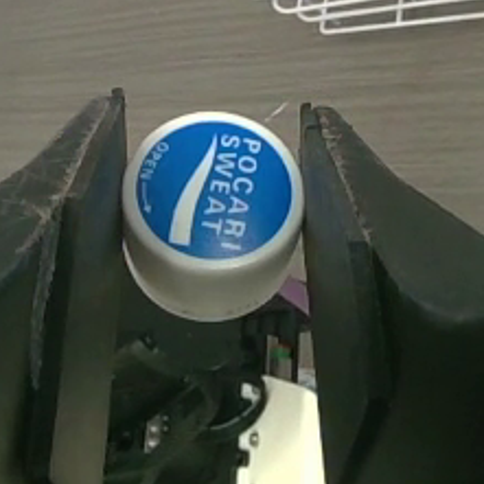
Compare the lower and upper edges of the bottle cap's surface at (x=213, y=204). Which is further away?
the upper edge
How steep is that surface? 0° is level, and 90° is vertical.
42°
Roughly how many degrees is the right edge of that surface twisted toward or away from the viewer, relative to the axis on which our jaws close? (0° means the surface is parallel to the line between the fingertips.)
8° away from the viewer
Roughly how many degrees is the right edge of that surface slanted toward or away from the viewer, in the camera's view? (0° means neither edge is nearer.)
8° away from the viewer
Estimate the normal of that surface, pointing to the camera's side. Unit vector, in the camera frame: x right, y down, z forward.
[0.15, -0.44, -0.89]
